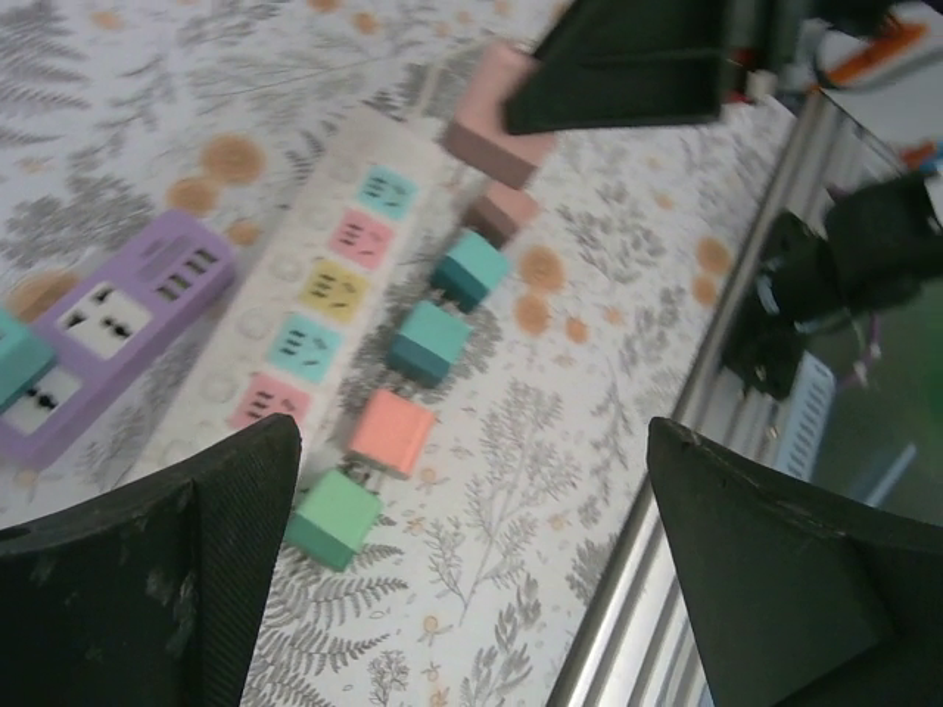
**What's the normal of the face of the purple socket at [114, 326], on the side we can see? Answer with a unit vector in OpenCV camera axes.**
x=0.34, y=-0.31, z=-0.89

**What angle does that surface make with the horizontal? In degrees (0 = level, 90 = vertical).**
0°

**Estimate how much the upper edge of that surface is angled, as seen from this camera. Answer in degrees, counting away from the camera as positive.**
21

